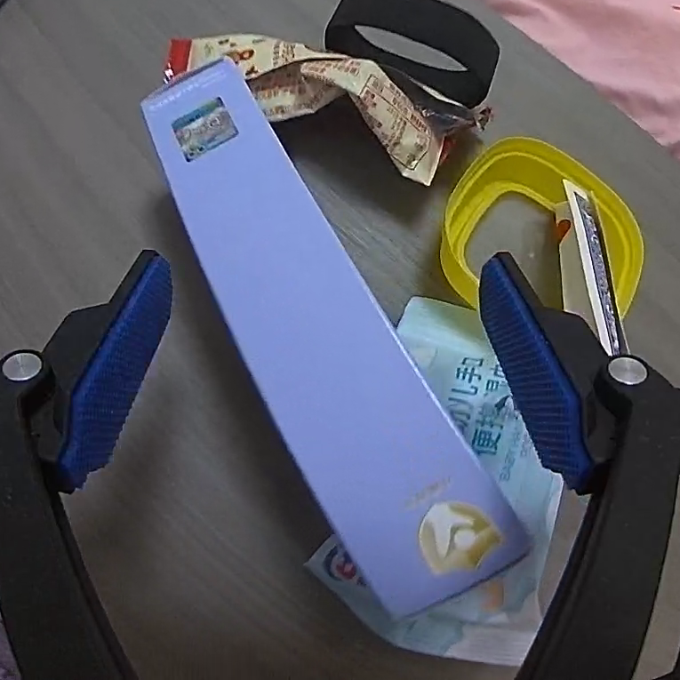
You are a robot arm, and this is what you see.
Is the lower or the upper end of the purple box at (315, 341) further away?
The upper end
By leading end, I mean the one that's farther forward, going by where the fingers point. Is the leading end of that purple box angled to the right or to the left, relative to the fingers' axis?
To the left
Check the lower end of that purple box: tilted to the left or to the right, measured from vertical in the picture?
To the right
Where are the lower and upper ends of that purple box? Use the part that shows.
(470, 588) and (180, 76)
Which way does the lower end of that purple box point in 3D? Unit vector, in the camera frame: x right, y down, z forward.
x=0.48, y=0.83, z=-0.28
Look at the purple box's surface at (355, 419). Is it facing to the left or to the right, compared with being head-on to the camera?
To the left
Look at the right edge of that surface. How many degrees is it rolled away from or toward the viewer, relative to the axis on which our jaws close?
Toward the viewer by 13 degrees
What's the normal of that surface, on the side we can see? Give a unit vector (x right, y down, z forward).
x=-0.20, y=-0.22, z=-0.95
